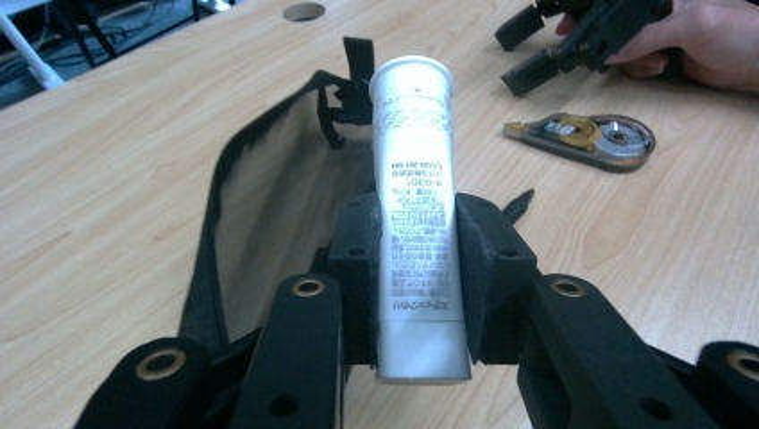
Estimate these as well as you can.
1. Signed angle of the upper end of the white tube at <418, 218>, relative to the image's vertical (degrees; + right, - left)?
-3
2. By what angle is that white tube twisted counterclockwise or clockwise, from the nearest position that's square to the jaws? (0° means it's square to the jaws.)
0 deg
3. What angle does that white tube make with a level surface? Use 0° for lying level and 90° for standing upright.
14 deg
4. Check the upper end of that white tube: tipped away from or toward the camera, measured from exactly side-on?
away
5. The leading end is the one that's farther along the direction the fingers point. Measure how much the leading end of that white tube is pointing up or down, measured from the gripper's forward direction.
up by 49 deg
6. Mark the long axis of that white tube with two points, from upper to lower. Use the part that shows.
<409, 56> and <425, 381>
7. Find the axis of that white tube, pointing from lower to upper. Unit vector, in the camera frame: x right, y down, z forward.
x=-0.01, y=-0.92, z=0.40
